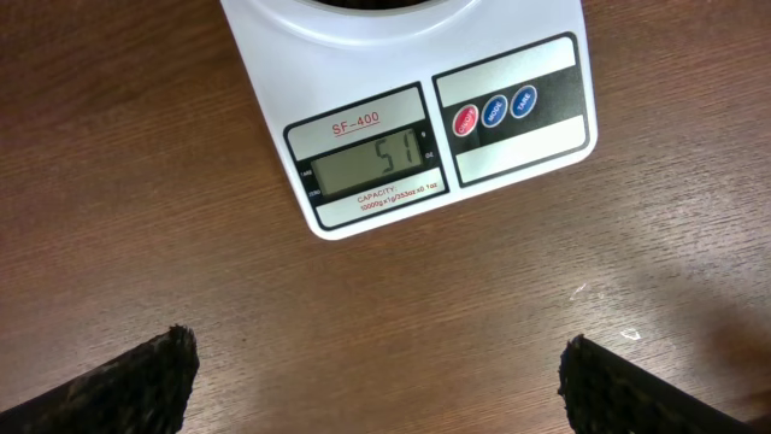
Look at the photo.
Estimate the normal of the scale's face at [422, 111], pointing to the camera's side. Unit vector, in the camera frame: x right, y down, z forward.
(0.06, 0.31, -0.95)
